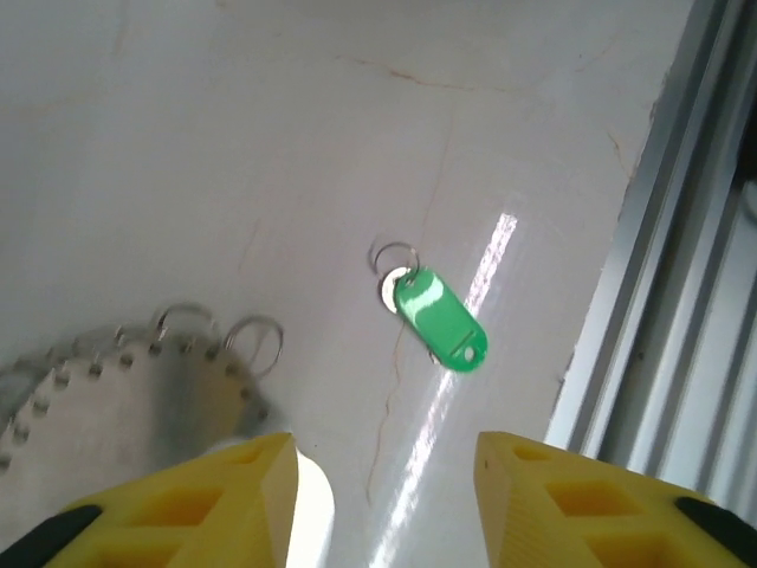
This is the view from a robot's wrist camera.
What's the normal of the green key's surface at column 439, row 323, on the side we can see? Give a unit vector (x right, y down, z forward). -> [0.30, -0.09, -0.95]
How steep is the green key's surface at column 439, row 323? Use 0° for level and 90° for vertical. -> 4°.
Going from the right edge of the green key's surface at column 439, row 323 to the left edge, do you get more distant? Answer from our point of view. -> No.
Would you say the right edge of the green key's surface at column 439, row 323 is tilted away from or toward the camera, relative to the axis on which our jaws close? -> Away.
